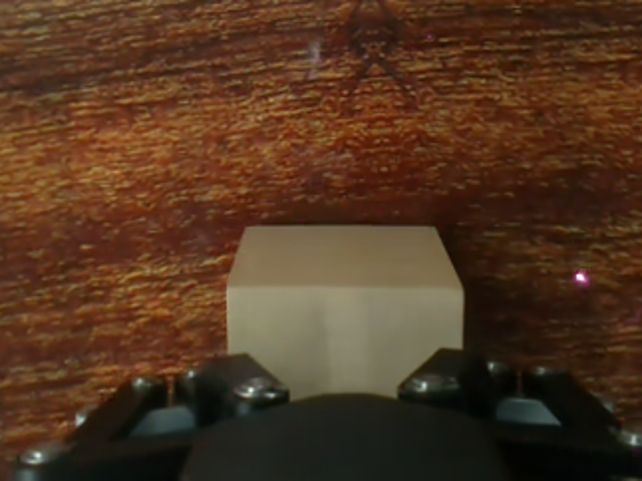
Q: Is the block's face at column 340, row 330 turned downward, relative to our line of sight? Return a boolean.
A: True
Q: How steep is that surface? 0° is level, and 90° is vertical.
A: 1 deg.
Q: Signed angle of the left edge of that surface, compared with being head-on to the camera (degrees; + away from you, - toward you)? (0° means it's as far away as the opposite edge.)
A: 0
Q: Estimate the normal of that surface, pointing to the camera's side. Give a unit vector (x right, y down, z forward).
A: [-0.03, 0.19, -0.98]
